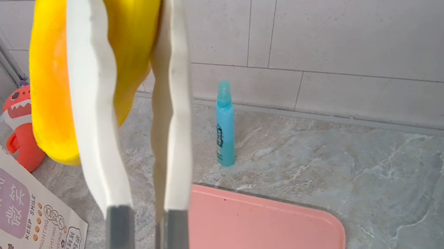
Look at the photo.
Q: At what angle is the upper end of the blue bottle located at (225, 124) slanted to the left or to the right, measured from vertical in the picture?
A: 2° left
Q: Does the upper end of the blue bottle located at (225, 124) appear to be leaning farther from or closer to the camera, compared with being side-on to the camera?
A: closer
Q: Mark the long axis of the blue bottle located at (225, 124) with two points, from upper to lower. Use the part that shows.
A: (223, 80) and (226, 167)
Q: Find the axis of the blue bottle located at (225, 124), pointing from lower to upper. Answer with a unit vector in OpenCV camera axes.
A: x=-0.05, y=-0.70, z=-0.71
